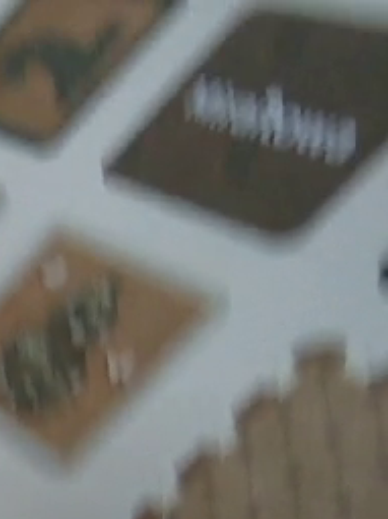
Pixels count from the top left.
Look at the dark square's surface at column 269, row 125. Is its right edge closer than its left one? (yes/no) Yes.
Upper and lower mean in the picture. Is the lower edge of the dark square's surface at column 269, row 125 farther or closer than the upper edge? Closer.
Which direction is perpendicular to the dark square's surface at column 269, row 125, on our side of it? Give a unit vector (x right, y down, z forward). (-0.19, -0.54, -0.82)
